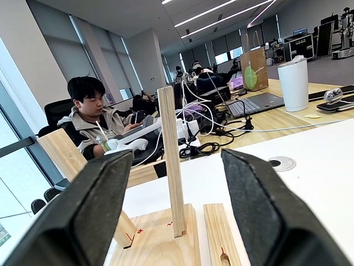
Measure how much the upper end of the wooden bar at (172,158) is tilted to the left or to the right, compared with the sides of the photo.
6 degrees to the left.
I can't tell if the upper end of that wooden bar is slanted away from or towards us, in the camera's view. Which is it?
Towards us.
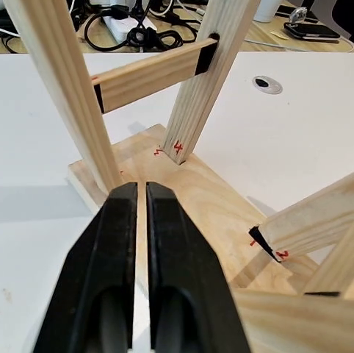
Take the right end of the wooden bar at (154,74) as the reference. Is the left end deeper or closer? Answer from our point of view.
Closer.
